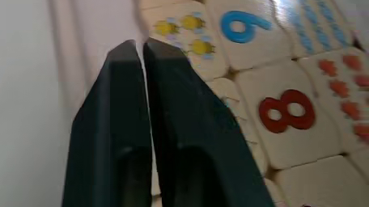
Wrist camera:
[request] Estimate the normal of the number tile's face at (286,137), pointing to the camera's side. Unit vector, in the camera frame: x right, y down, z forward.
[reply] [0.18, -0.23, -0.96]
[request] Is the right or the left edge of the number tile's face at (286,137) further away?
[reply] The right edge.
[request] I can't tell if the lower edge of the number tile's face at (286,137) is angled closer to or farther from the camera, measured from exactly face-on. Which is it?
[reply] Closer to the camera.
